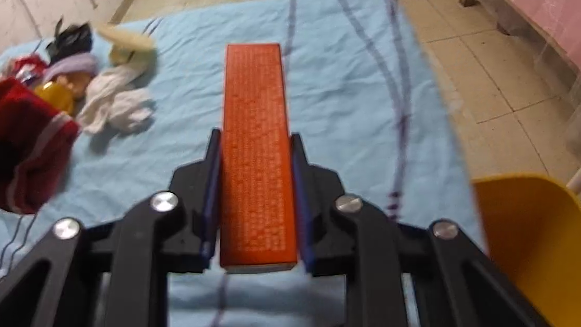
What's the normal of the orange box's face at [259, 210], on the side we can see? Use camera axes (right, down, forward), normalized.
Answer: x=0.10, y=-0.32, z=-0.94
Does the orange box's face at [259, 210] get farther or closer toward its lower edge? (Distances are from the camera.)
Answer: closer
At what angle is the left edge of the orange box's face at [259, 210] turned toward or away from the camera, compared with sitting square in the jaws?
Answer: 0 degrees
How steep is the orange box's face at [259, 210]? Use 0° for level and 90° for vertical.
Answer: 19 degrees
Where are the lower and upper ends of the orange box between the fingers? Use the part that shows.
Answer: [258, 271] and [256, 44]
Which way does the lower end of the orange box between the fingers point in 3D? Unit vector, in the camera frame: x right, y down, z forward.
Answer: x=0.06, y=0.93, z=-0.35
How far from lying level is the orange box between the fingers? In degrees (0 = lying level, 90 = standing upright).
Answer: 13 degrees
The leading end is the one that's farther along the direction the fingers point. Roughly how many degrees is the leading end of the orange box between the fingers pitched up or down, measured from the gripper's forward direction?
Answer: up by 37 degrees
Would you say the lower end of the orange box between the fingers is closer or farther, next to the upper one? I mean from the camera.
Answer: closer
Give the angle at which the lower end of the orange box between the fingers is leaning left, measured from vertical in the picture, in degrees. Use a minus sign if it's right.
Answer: 0
